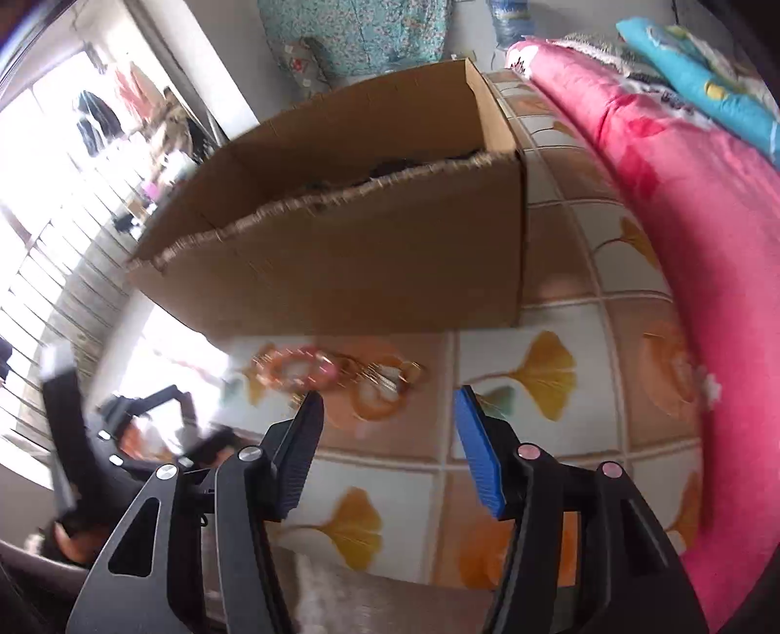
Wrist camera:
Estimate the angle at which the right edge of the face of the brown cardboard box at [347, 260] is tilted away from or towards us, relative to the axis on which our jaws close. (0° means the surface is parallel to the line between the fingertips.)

Towards by 7 degrees

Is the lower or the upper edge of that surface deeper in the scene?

Lower

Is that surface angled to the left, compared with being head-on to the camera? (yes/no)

Yes

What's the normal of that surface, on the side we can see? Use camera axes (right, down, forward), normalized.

(-0.12, 0.88, -0.46)

